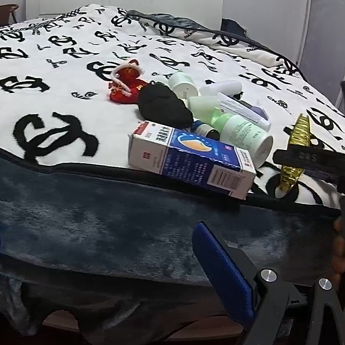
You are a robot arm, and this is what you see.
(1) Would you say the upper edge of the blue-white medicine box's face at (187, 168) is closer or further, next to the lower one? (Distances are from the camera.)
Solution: closer
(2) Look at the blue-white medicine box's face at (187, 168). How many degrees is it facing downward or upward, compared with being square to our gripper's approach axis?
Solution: downward by 12°
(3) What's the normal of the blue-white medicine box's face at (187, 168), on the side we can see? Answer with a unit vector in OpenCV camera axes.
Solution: x=-0.12, y=0.47, z=-0.88
